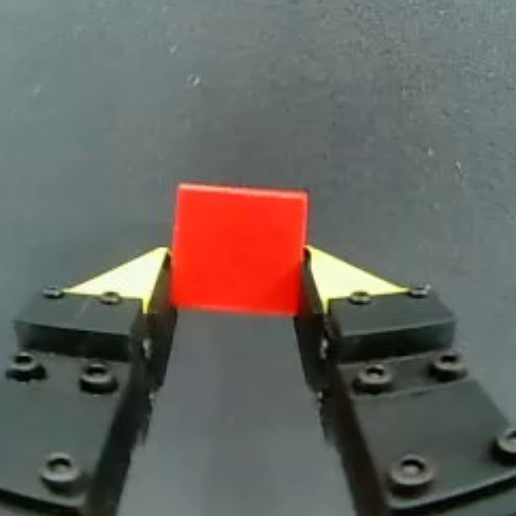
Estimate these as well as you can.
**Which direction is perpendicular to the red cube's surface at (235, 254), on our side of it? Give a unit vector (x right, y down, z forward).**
x=0.06, y=0.13, z=-0.99

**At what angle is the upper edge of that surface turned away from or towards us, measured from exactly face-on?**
towards by 7 deg

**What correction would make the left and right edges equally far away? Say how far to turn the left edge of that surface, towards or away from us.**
0 deg

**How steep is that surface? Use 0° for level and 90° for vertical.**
2 deg

